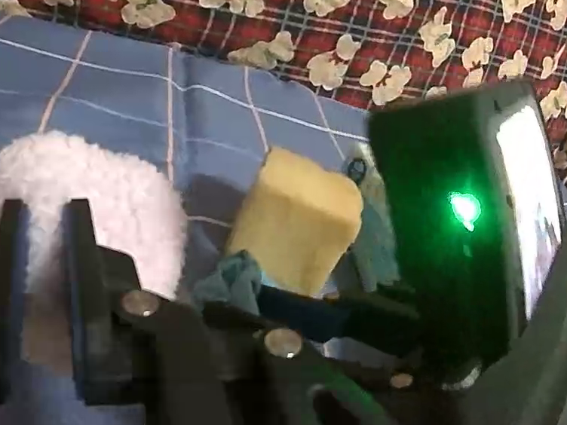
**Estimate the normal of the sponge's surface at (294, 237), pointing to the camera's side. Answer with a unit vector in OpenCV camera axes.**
x=-0.04, y=0.51, z=-0.86

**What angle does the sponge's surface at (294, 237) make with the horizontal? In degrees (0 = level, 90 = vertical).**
87°

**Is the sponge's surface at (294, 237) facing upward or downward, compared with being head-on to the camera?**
down

